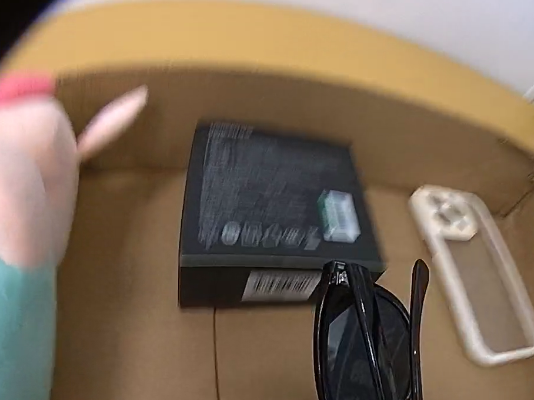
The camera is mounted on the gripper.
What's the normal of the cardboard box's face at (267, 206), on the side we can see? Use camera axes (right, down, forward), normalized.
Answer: (0.23, -0.67, -0.71)
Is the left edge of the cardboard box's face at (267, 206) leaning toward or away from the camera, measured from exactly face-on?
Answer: Toward.
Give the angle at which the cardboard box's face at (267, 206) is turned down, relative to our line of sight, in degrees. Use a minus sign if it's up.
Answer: -43
